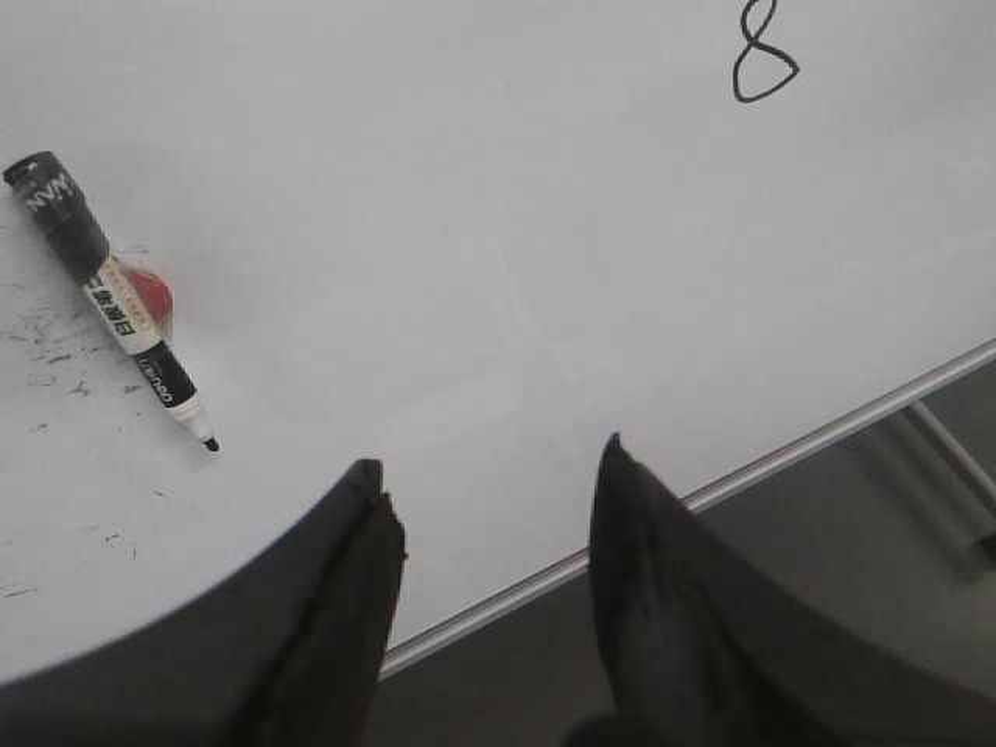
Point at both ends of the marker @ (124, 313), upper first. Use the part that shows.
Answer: (22, 159) and (216, 451)
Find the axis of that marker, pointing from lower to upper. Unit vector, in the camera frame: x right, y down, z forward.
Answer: (-0.31, -0.79, -0.53)
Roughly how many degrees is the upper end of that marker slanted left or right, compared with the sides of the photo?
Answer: 34 degrees left
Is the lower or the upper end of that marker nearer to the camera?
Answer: the upper end
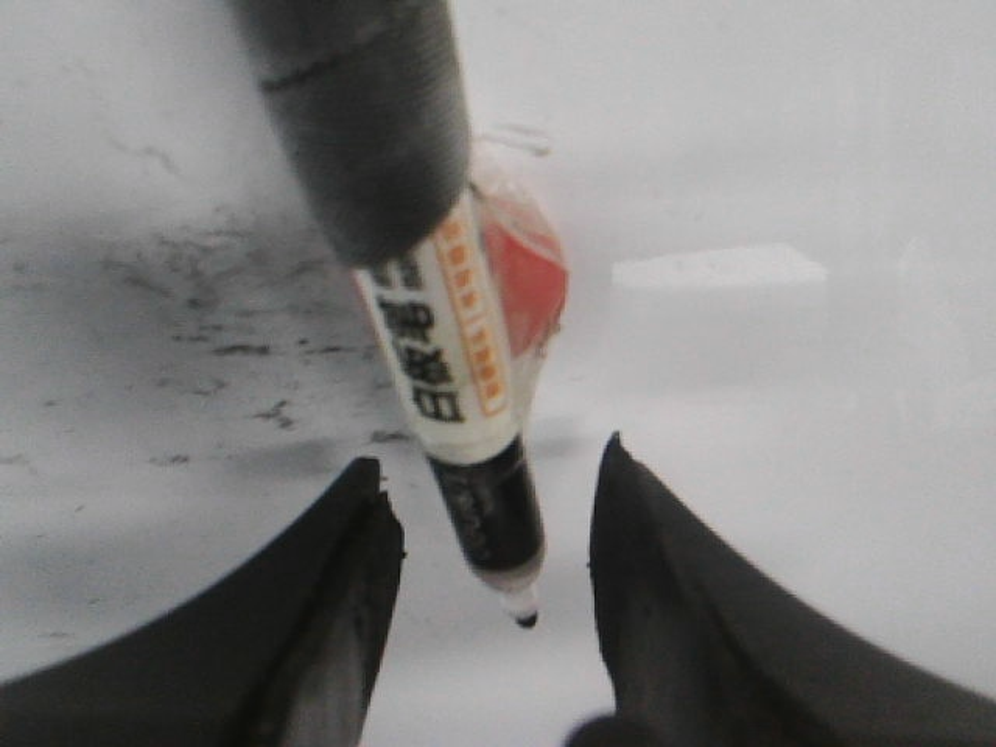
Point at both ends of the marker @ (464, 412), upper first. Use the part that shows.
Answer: (402, 208) and (528, 627)
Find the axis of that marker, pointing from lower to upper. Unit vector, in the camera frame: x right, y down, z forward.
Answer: (-0.17, -0.69, -0.70)
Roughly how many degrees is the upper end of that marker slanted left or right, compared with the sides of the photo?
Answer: 17 degrees left
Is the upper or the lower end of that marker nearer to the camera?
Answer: the upper end
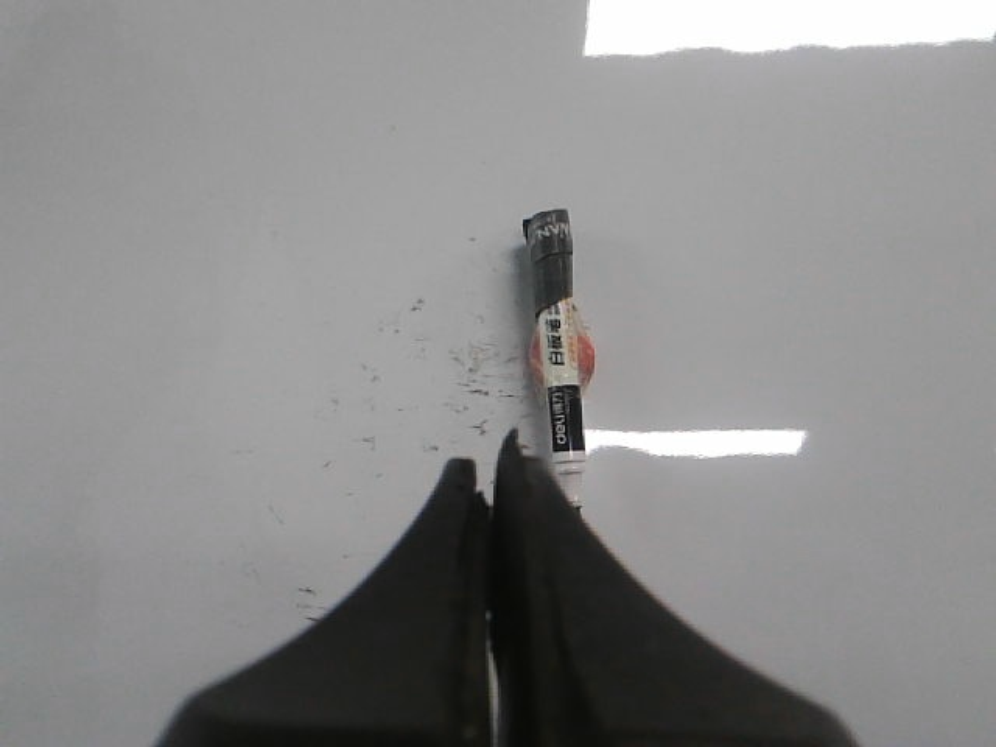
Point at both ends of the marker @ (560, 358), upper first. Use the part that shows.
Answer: (547, 211) and (574, 506)
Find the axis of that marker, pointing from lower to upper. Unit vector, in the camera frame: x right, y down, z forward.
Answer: (-0.07, -0.99, 0.15)
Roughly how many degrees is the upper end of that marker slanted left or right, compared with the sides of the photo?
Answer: 5 degrees left
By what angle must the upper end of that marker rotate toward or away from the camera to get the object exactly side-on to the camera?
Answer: turn it 10 degrees toward the camera
